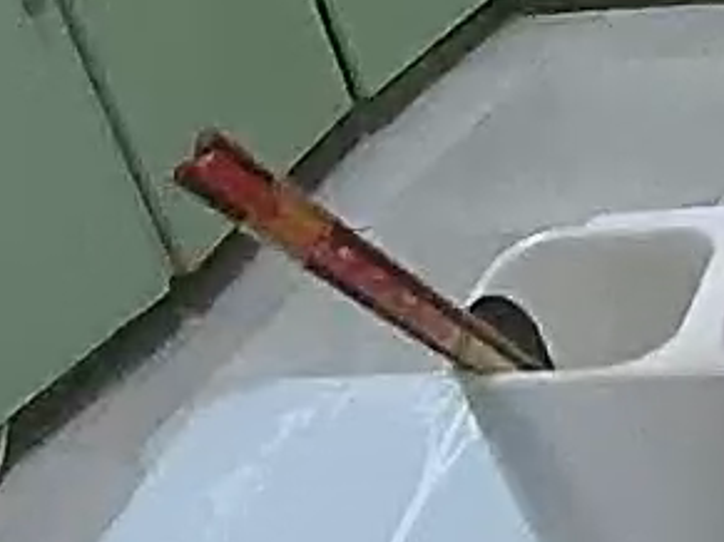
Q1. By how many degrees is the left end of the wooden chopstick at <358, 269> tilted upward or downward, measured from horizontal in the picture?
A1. 34° up.

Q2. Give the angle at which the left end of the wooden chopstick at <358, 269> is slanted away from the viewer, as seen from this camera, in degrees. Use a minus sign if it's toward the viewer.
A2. -29

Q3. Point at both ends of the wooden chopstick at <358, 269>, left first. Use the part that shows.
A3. <189, 152> and <529, 383>

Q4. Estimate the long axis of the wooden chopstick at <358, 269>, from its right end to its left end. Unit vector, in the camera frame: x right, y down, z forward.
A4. (-0.73, -0.49, -0.49)

